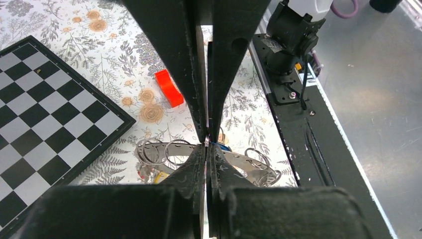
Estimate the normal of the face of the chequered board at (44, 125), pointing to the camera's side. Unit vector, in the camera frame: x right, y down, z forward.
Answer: [0.08, -0.46, -0.88]
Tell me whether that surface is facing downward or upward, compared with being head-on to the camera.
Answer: up
